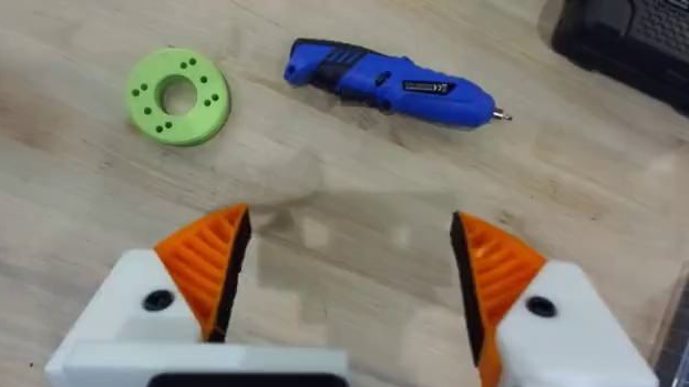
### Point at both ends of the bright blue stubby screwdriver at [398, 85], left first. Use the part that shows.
[289, 52] and [510, 120]

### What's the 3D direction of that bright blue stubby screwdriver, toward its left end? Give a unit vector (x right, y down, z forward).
x=-0.96, y=-0.27, z=-0.08

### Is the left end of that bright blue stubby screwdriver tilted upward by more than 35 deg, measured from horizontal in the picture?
no

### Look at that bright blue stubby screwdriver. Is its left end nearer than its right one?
yes

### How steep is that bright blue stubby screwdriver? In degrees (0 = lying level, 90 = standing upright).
3 deg

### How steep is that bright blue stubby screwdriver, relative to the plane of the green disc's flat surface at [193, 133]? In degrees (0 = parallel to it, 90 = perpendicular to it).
3 deg

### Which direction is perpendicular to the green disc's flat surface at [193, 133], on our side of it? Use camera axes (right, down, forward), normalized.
x=0.14, y=-0.04, z=-0.99

